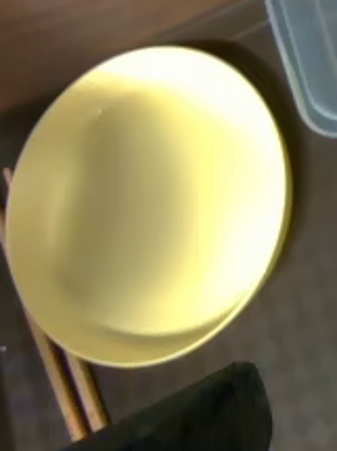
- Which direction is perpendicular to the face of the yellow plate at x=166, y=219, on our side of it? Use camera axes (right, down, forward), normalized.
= (-0.66, -0.08, -0.75)
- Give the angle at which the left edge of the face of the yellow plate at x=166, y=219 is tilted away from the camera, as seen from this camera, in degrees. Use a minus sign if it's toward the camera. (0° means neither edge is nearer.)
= 41
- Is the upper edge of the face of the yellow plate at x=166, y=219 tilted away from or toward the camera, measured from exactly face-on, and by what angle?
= 7° away from the camera
